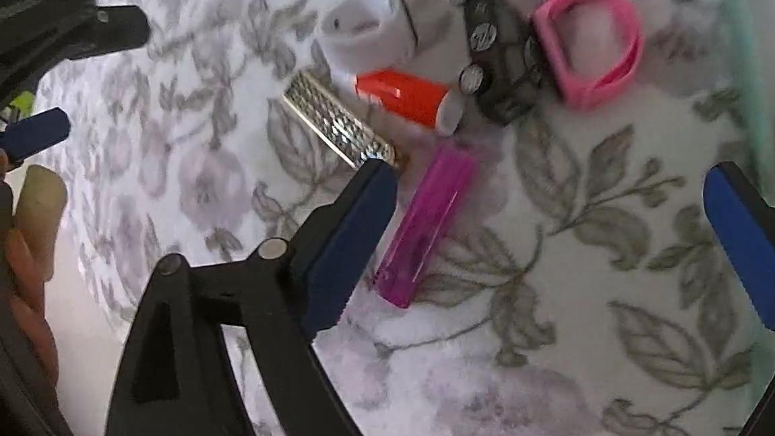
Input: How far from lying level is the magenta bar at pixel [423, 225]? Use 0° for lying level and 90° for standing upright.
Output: 2 deg
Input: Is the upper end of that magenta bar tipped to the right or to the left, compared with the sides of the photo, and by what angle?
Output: Right by 26 deg
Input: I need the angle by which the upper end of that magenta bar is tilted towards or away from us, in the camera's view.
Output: Towards by 7 deg
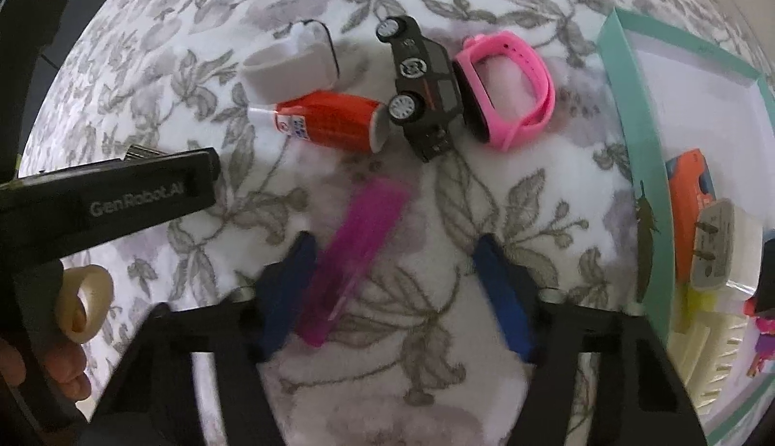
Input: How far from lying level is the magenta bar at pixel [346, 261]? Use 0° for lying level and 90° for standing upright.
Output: 1 deg
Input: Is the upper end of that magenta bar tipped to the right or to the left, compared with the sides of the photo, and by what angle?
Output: Right by 29 deg
